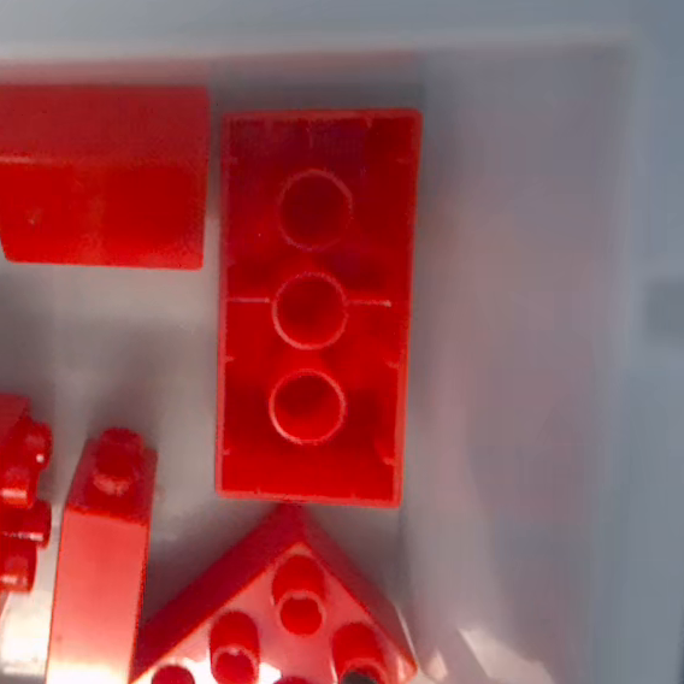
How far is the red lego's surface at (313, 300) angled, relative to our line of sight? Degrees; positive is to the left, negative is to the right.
-4

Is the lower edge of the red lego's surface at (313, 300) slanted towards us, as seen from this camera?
no

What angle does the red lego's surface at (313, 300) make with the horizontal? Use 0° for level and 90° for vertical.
3 degrees

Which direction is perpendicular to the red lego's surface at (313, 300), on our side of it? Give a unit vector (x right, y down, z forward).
[0.09, 0.23, -0.97]

